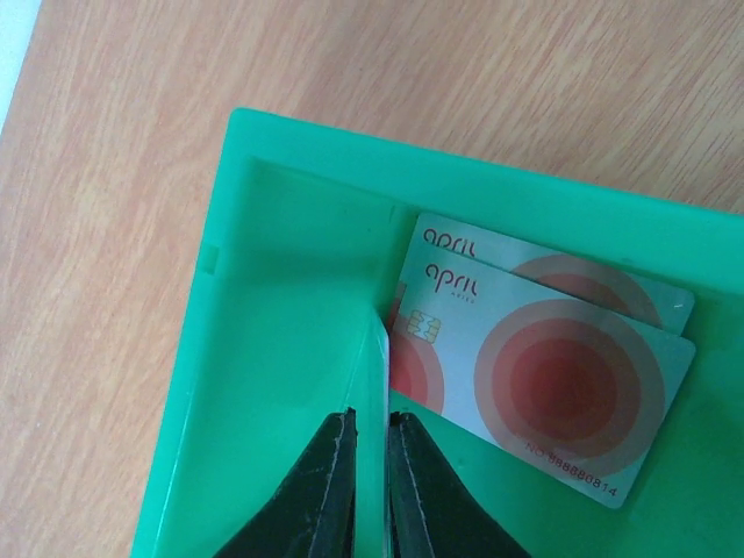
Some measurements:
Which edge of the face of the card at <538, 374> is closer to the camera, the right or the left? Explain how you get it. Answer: Normal (right, down, forward): x=-0.47, y=0.02, z=-0.88
Result: right
